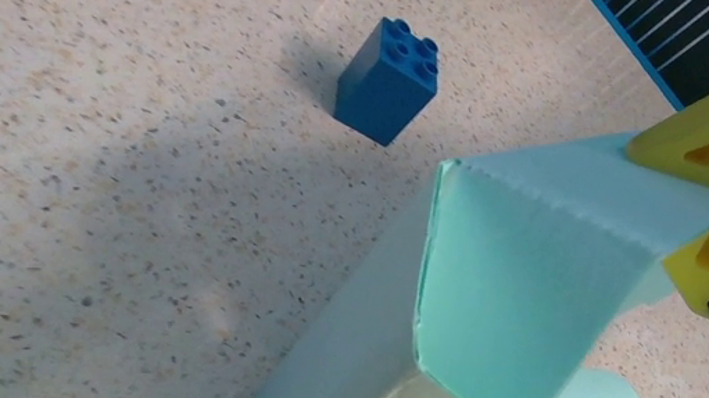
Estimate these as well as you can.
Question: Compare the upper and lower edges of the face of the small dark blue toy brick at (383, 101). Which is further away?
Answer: lower

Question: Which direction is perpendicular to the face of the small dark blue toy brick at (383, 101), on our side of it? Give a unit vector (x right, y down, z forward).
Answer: [-0.07, 0.74, -0.67]

